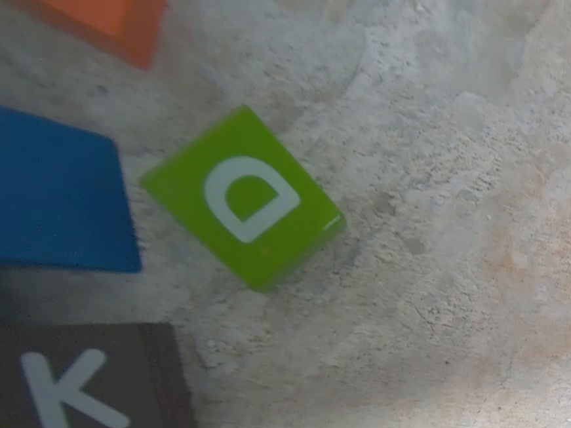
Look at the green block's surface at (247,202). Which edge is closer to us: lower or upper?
lower
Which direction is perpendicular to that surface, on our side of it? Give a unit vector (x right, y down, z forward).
x=-0.12, y=-0.16, z=-0.98
